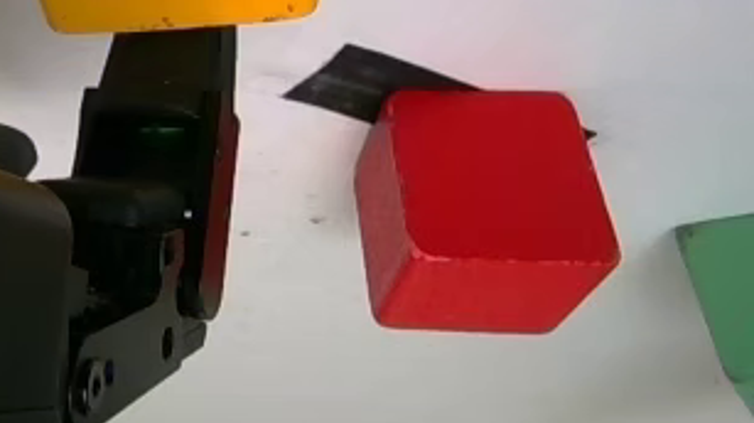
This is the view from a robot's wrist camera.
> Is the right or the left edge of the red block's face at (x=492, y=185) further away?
the right edge
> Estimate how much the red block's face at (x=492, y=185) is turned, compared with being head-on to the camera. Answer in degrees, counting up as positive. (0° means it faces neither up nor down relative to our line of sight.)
30
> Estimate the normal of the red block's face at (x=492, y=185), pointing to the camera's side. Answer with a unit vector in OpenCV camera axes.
[0.16, -0.46, -0.87]
